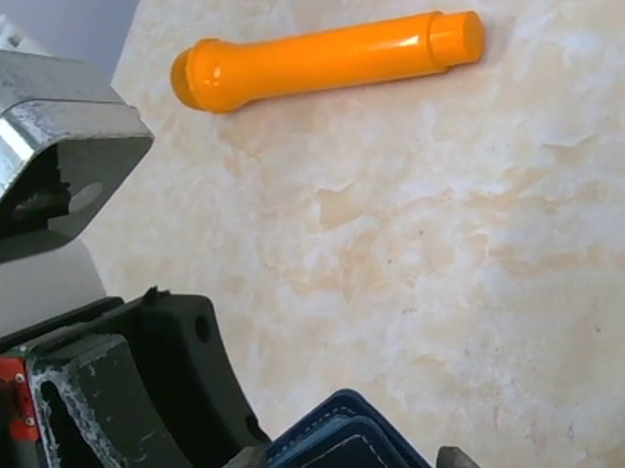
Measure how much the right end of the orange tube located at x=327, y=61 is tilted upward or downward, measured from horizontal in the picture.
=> 9 degrees upward
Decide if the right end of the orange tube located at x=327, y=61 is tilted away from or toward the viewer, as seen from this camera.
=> toward the viewer
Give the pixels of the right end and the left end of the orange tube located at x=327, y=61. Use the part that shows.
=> x=483, y=37 and x=172, y=86
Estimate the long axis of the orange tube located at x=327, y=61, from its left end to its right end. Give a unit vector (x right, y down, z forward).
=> x=0.78, y=0.01, z=-0.62
